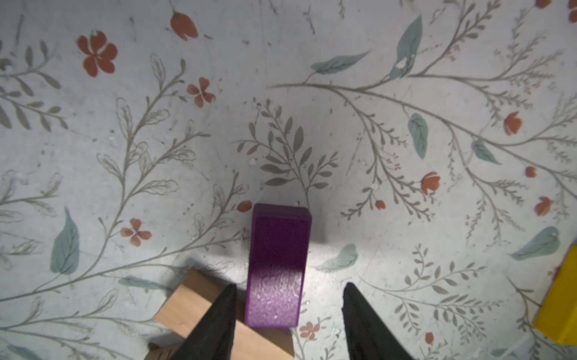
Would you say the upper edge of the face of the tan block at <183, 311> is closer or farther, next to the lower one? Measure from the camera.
closer
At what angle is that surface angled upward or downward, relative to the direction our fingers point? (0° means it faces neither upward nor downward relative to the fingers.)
upward by 15°
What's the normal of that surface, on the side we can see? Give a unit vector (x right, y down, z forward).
(0.03, 0.21, -0.98)
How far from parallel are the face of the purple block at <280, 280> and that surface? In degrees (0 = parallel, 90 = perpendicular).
3°
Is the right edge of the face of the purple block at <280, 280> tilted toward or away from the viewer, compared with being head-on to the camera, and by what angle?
away from the viewer by 4°
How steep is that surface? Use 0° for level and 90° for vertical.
0°
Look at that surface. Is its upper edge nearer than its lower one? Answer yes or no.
yes
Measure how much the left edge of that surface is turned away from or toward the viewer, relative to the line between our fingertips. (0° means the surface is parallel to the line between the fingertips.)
toward the viewer by 5°
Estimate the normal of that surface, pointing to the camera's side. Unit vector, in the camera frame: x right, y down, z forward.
(0.09, 0.21, -0.97)
